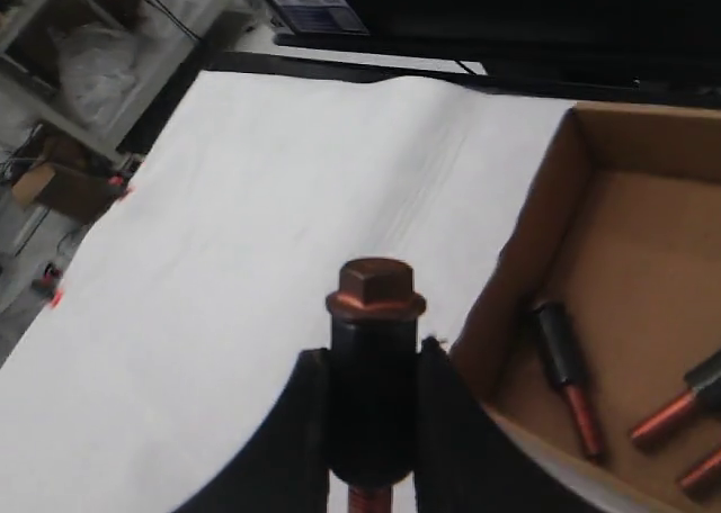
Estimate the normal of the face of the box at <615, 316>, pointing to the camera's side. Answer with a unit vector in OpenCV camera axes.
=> [-0.54, -0.42, -0.72]
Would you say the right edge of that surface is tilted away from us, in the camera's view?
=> No.
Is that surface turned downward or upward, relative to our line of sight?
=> Up.
